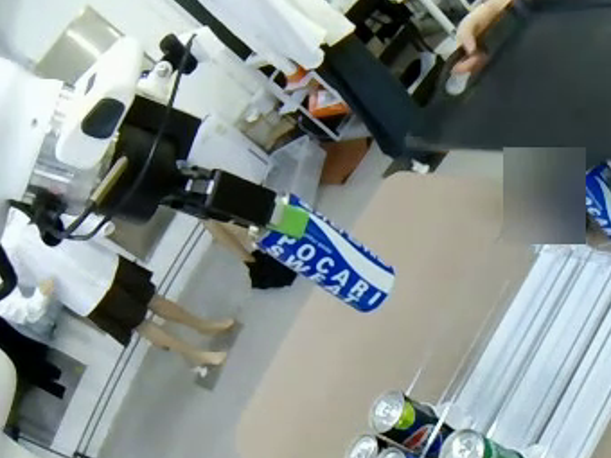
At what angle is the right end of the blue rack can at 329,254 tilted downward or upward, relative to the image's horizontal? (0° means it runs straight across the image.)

37 degrees downward

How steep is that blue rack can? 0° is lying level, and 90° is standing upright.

84 degrees

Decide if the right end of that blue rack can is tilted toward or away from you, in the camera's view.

Away from me

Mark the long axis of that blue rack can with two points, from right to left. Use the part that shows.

387,297 and 271,210

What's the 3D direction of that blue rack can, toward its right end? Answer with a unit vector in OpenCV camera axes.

[0.69, 0.52, 0.49]

